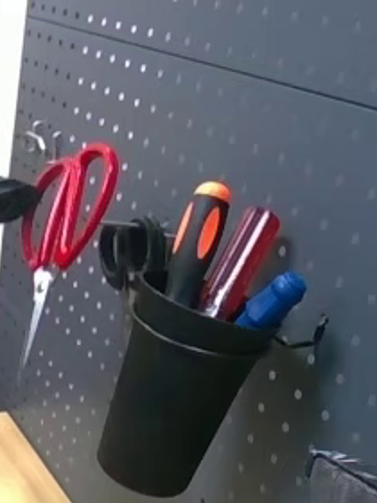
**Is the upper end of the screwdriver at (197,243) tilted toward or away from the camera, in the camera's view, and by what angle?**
7° away from the camera

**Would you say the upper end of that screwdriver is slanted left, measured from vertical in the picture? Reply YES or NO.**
NO

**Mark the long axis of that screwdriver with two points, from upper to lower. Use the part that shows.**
(216,182) and (178,303)

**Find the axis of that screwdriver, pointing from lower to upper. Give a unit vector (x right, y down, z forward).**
(0.29, -0.95, 0.11)

